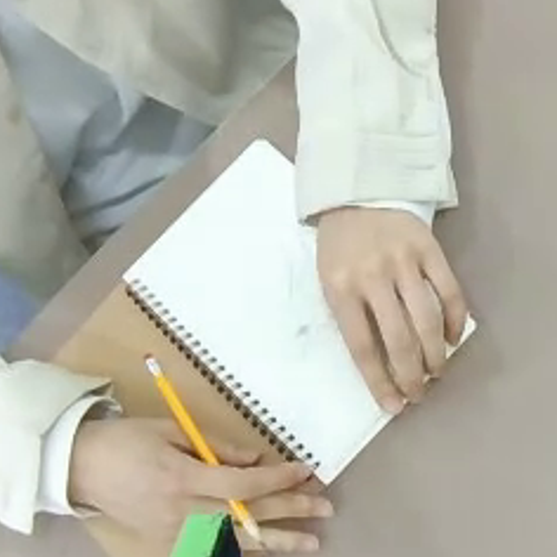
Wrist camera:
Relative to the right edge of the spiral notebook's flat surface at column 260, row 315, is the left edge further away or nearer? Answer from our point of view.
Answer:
further away
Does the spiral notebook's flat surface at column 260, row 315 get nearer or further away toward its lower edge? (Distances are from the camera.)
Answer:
nearer
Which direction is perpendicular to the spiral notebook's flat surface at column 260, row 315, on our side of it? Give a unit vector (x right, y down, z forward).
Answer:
[-0.24, -0.29, -0.93]
